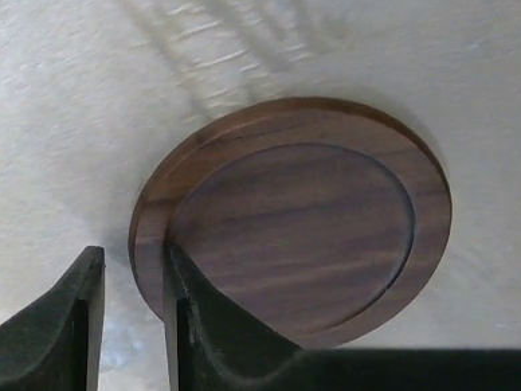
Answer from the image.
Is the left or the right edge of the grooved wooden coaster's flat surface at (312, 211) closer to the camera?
the left edge
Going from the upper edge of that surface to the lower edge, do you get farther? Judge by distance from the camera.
yes
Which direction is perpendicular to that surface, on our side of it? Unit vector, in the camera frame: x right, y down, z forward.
x=0.17, y=0.52, z=-0.84
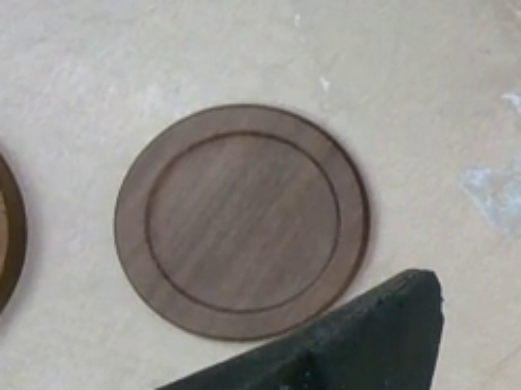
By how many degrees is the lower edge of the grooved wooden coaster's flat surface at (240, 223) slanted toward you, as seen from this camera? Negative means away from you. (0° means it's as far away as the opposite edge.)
1
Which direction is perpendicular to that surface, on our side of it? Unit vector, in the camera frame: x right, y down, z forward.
x=-0.27, y=-0.05, z=-0.96
